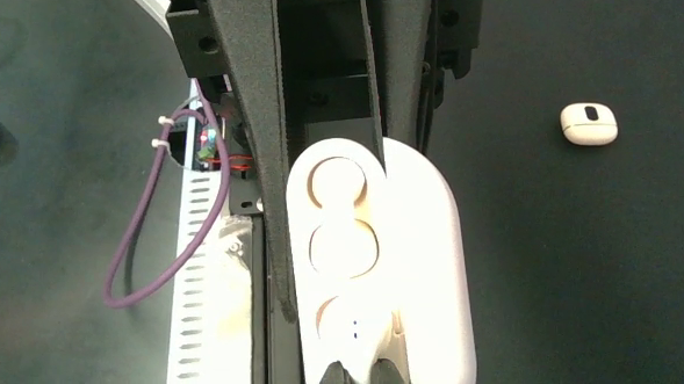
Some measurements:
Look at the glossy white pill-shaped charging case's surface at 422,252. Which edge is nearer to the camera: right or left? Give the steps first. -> Normal (right, down, forward): x=-0.31, y=-0.15, z=-0.94
Result: right
